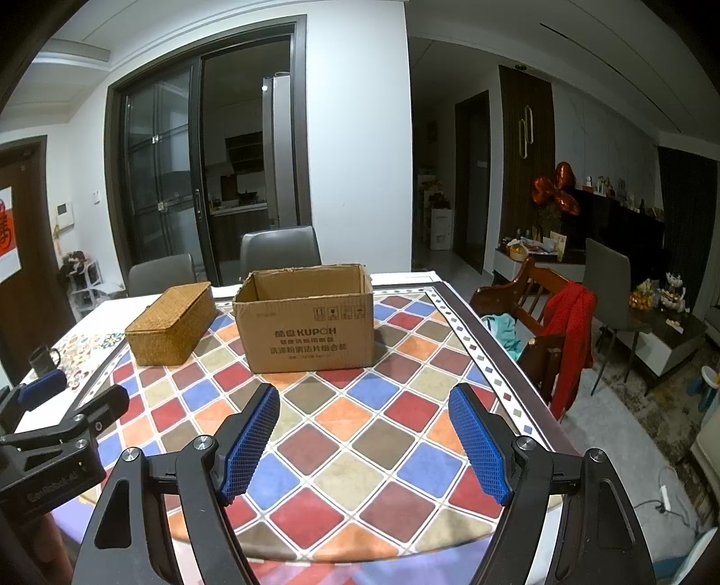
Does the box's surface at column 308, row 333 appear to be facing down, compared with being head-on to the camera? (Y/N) Y
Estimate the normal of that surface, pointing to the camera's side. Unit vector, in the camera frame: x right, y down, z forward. x=0.09, y=0.43, z=-0.90
